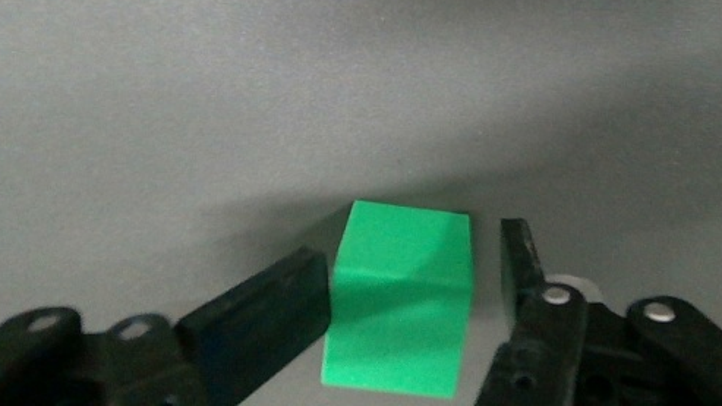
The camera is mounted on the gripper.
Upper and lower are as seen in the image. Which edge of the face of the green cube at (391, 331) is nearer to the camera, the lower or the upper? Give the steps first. Normal (right, down, forward): x=-0.17, y=0.42, z=-0.89
Result: upper
